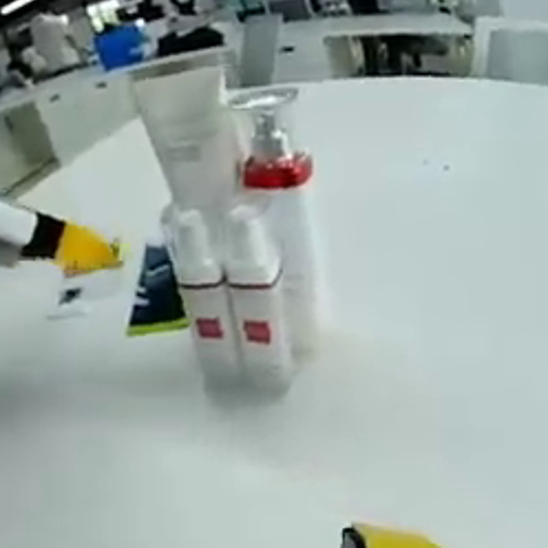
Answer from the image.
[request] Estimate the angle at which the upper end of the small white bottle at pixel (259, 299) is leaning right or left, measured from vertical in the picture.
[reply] 10 deg left.
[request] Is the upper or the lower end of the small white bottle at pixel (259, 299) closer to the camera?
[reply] Upper.
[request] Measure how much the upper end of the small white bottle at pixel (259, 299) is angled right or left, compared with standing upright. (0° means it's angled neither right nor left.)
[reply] 1 deg right.
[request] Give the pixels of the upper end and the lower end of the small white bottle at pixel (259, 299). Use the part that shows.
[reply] (240, 206) and (273, 393)
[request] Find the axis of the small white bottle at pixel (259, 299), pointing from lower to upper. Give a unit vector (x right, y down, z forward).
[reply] (-0.14, -0.88, -0.46)
